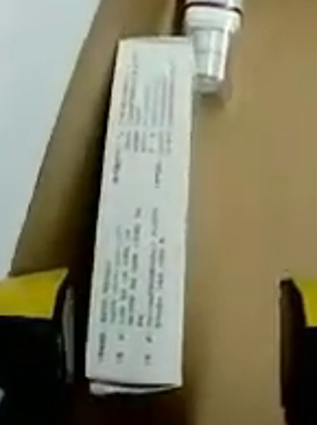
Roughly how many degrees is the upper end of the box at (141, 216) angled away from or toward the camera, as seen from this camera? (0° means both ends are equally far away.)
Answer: 15° away from the camera
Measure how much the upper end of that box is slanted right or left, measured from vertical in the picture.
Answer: 3° right
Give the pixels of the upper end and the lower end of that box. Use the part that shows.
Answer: (152, 36) and (133, 395)
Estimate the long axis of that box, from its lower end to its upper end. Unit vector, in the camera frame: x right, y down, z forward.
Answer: (0.04, -0.97, 0.24)
